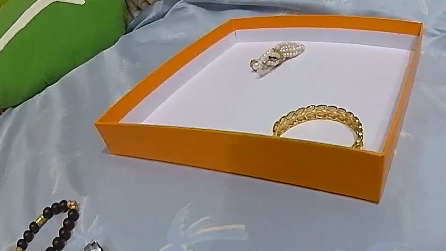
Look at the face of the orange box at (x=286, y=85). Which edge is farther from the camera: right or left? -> left
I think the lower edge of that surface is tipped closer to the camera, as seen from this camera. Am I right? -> yes
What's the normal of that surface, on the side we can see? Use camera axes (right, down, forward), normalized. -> x=-0.29, y=-0.80, z=-0.52
